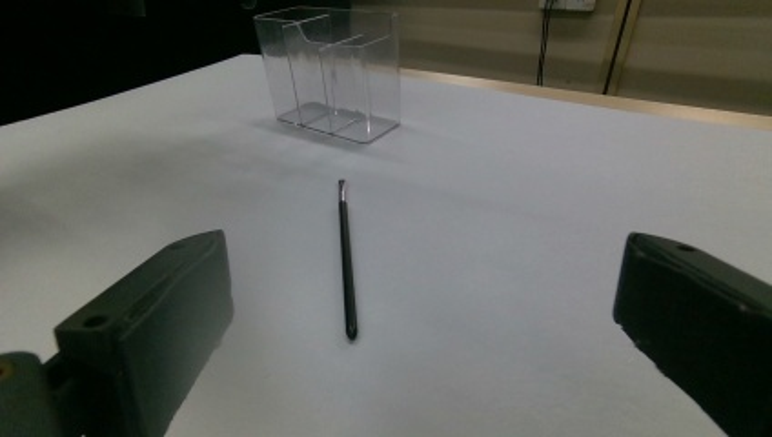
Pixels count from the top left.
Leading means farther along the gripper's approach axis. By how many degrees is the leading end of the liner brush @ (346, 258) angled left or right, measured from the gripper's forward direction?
7 degrees left
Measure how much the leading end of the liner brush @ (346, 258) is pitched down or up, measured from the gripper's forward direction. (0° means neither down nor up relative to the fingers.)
17 degrees up
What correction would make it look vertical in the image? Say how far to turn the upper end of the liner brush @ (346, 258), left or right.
turn it 4 degrees right
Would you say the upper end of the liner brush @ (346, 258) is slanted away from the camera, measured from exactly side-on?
yes
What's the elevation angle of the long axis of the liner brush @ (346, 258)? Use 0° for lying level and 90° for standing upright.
0 degrees
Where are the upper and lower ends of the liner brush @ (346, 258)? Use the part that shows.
(341, 179) and (352, 341)
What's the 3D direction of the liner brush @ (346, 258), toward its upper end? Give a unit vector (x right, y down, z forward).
x=-0.13, y=-0.58, z=0.81
